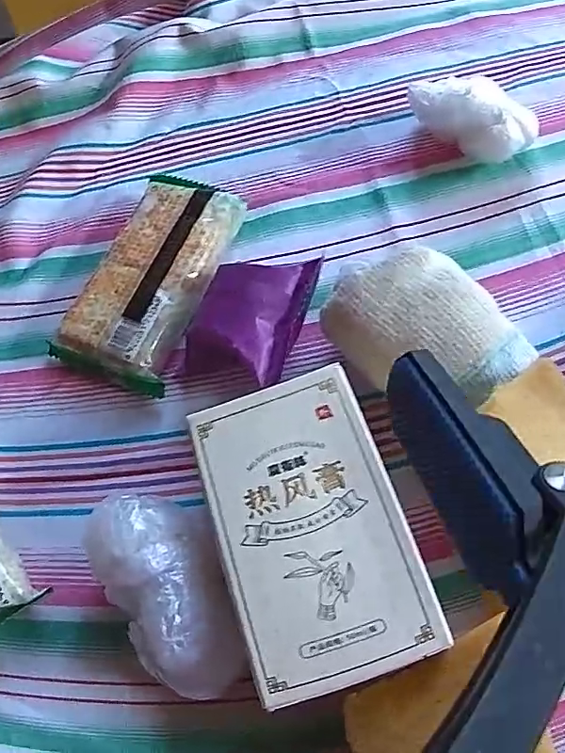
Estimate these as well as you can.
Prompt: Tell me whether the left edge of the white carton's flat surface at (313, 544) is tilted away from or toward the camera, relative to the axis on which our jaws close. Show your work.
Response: Normal (right, down, forward): [-0.13, -0.42, -0.90]
Line between the fingertips: [0.98, -0.03, 0.20]
Result: away

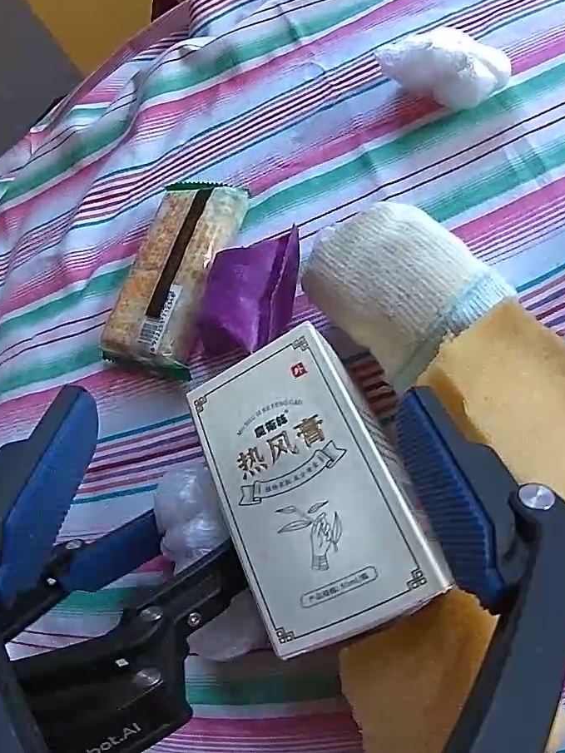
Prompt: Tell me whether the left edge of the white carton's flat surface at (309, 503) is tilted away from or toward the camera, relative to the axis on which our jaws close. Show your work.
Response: Normal (right, down, forward): [-0.42, -0.32, -0.85]
Line between the fingertips: [1.00, -0.01, 0.08]
Result: away

